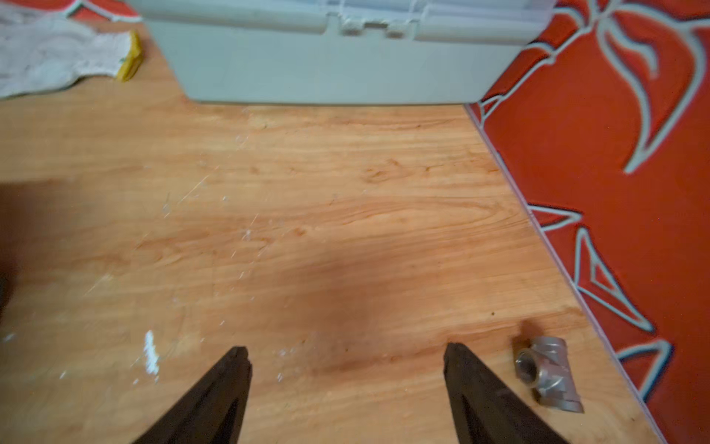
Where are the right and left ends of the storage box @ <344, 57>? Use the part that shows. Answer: <539, 52> and <149, 62>
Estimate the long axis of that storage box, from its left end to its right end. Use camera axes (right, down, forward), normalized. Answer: (0.97, -0.13, 0.20)
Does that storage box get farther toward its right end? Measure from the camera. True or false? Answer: True.
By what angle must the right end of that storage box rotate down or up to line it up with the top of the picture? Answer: Turn it down by 1°.
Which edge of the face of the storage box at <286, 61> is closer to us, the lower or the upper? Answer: The upper edge.
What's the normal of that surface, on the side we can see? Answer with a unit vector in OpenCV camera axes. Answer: (0.16, 0.94, -0.30)
